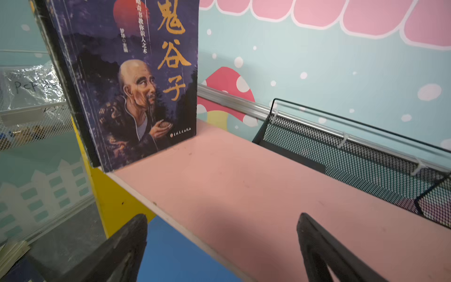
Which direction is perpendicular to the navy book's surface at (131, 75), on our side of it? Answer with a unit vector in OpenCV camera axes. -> (0.73, 0.31, -0.61)
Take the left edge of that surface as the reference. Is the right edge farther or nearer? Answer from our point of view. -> farther
